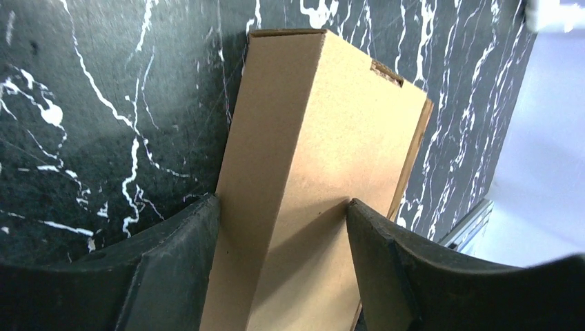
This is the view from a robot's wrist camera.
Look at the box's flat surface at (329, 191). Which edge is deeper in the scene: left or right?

the right edge

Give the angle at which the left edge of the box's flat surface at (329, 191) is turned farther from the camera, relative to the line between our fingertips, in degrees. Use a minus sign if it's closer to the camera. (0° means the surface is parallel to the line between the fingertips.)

-40

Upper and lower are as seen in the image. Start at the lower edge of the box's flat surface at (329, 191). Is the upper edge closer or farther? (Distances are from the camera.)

closer

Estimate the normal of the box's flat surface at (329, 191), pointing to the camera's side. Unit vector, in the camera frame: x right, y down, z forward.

(0.65, 0.30, -0.69)

